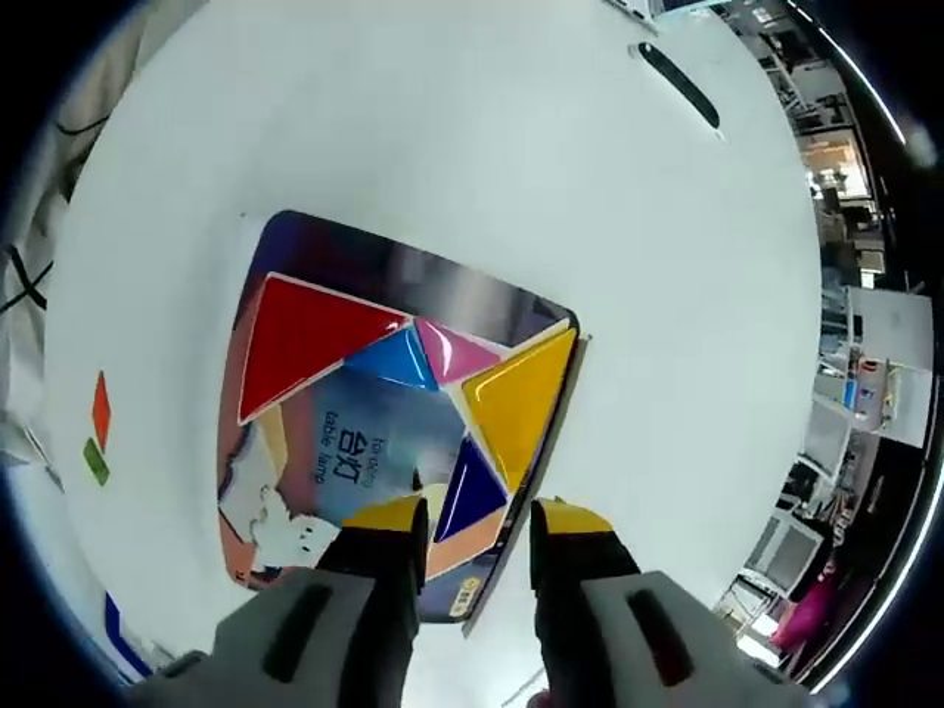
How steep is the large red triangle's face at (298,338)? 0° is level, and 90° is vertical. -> 2°
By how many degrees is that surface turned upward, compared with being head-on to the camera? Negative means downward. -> -2
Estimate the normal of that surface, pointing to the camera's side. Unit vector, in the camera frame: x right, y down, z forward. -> x=0.29, y=0.09, z=-0.95
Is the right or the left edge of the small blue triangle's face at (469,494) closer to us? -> the left edge
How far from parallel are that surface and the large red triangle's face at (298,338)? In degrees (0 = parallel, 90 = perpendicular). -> 2°
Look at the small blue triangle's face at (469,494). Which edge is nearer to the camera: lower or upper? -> the upper edge
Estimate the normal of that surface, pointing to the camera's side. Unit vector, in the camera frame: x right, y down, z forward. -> x=0.26, y=0.08, z=-0.96
